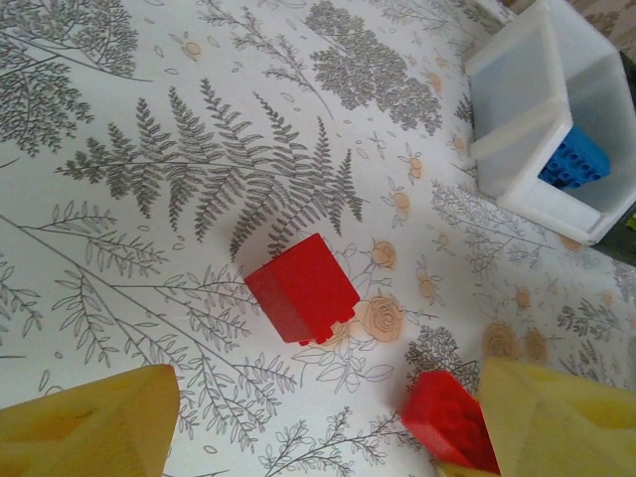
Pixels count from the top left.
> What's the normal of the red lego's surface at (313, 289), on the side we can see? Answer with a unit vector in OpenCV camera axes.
(0.48, -0.28, -0.83)
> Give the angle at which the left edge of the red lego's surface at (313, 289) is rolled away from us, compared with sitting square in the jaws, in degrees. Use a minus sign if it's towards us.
-30
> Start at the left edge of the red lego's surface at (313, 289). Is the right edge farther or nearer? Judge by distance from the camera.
farther
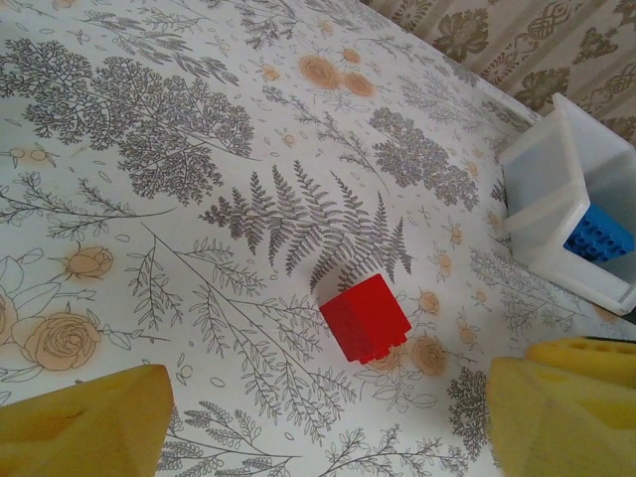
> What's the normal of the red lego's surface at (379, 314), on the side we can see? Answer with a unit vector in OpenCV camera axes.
(0.42, -0.43, -0.80)
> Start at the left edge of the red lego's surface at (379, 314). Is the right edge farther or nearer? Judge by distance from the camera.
farther
